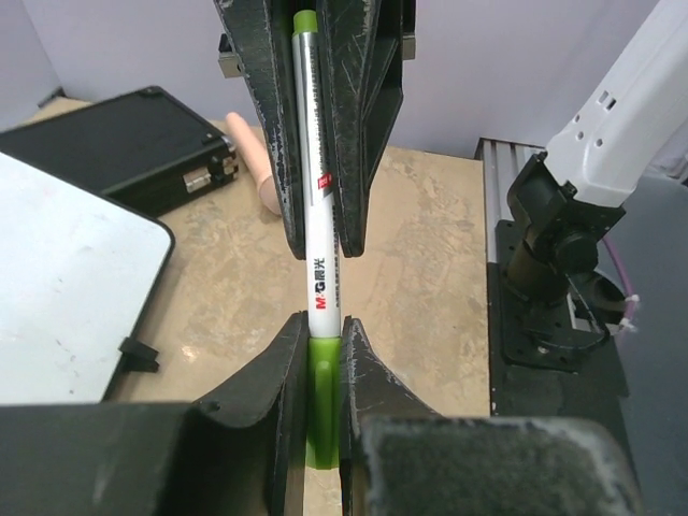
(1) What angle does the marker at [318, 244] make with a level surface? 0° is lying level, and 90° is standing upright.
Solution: 40 degrees
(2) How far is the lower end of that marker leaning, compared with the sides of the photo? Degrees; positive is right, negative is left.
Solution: 3
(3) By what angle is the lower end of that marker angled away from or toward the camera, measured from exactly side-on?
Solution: Toward by 7 degrees
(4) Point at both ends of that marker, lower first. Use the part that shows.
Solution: [330, 468] and [305, 10]
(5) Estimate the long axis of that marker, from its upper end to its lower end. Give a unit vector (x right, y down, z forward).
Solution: x=0.06, y=1.00, z=-0.05
